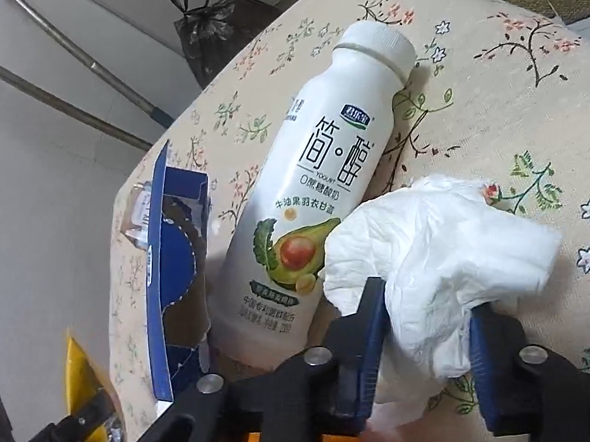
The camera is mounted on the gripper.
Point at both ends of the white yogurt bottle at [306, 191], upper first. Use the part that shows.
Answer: [388, 26] and [243, 363]
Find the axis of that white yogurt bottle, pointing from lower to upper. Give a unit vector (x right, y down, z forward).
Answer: x=0.39, y=-0.92, z=-0.03
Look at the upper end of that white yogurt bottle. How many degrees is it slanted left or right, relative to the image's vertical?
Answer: 23° right
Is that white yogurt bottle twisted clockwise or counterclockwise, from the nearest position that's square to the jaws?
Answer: clockwise
